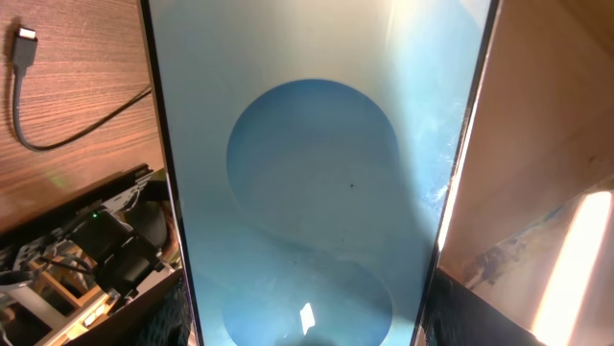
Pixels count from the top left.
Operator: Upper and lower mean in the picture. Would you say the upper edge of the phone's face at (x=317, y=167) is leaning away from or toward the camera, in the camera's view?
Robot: toward
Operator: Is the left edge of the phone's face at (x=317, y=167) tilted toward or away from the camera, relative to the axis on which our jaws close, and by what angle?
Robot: 1 deg away
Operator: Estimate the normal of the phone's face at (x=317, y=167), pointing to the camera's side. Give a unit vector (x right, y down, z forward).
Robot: (-0.02, 0.38, -0.92)
